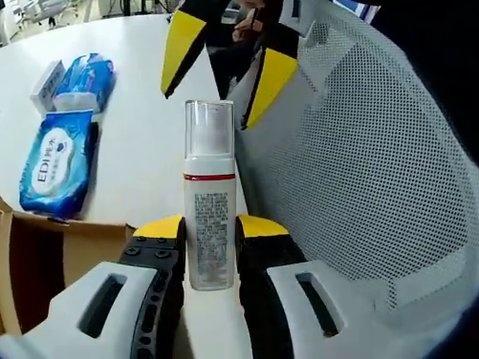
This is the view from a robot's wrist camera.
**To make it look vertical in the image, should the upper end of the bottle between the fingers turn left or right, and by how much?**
0 deg

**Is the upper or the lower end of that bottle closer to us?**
upper

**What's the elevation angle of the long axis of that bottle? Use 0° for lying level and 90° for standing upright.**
33 deg

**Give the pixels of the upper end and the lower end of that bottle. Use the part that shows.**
(210, 100) and (210, 289)

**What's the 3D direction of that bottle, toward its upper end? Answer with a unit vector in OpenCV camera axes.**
(0.01, -0.99, -0.17)

